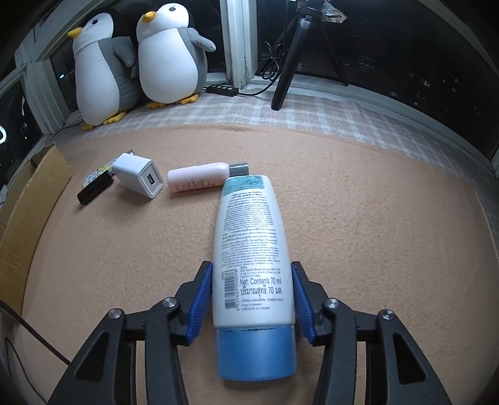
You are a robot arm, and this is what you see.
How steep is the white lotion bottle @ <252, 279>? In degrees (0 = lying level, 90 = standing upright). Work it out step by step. Ends: lower <260, 381>; upper <244, 174>
Axis, upper to lower (right, down, forward): (0.07, 0.78, -0.62)
Up: (-0.04, -0.60, -0.80)
Result: 1 degree.
